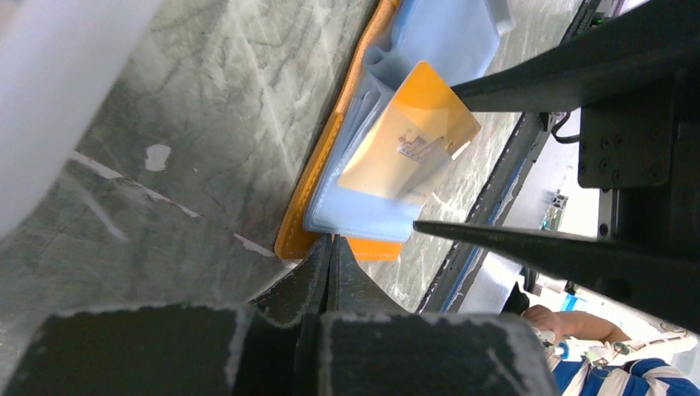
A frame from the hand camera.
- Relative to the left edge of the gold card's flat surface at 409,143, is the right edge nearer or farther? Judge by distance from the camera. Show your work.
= Normal (right, down, forward): [0.62, 0.55, -0.56]
Result: Farther
